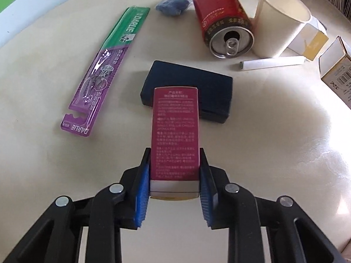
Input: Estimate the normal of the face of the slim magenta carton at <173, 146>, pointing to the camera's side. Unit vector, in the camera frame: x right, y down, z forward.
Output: x=-0.02, y=-0.22, z=-0.98
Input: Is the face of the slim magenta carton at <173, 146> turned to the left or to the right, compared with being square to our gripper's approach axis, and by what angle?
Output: 3 degrees left
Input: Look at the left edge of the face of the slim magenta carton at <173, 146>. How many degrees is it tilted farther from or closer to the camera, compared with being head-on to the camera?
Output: 2 degrees farther
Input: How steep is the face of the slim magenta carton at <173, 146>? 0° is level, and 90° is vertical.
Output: 5 degrees
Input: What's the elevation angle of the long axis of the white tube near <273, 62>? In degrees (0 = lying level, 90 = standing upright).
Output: 1 degree
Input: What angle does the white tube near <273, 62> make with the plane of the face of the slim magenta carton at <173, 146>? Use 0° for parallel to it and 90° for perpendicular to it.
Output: 3 degrees
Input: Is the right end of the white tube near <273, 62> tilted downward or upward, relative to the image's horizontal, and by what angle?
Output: 7 degrees up
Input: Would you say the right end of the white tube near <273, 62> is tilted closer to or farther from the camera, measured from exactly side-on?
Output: farther
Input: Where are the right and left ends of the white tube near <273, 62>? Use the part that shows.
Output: <306, 59> and <239, 67>
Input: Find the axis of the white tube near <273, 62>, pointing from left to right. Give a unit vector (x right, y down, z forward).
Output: x=0.97, y=-0.23, z=0.09
